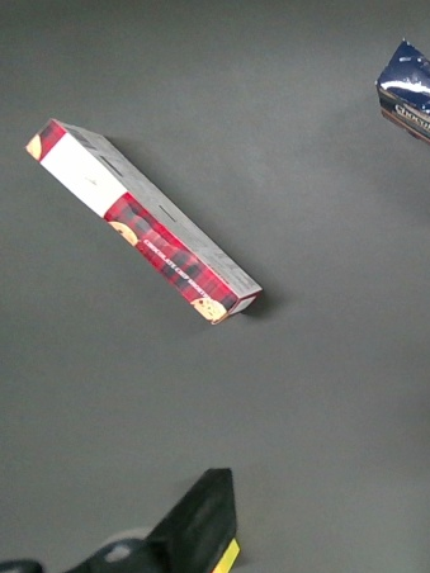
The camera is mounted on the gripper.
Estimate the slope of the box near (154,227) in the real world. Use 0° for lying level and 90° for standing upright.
3°.
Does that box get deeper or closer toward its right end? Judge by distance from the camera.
Closer.
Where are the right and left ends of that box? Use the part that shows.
(240,311) and (47,122)
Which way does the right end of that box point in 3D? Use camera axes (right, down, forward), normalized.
(0.67, 0.71, -0.22)
